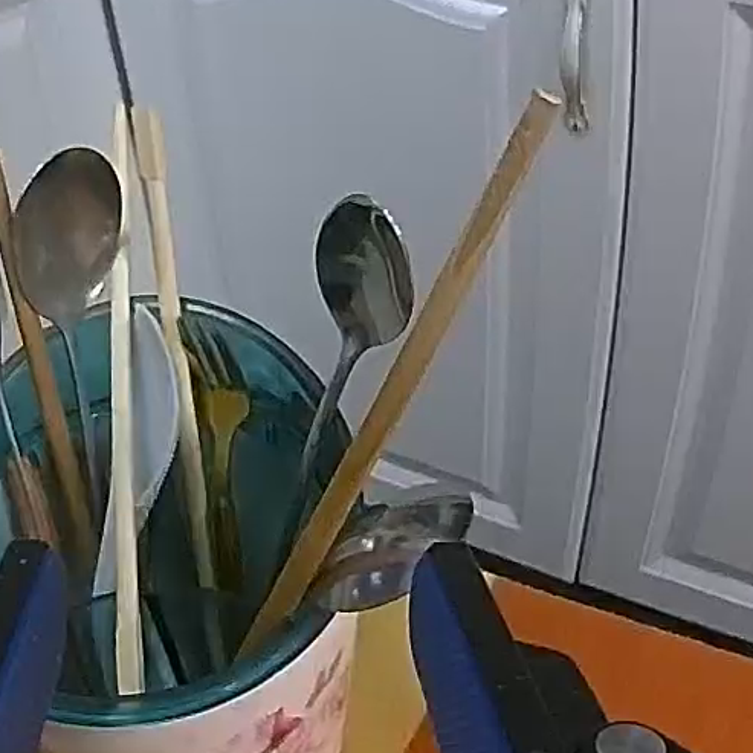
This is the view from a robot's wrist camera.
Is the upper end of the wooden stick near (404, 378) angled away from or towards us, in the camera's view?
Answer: Towards us
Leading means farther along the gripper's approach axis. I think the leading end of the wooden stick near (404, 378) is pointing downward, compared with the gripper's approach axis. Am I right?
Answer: Yes
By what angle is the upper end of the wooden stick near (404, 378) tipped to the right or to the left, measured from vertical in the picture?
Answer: 28 deg to the right
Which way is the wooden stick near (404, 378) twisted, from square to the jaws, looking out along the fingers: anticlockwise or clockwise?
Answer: Clockwise
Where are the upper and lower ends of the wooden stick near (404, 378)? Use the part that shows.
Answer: (547, 92) and (249, 657)
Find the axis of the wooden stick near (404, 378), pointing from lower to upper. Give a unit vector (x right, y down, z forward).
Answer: x=0.39, y=-0.77, z=-0.51
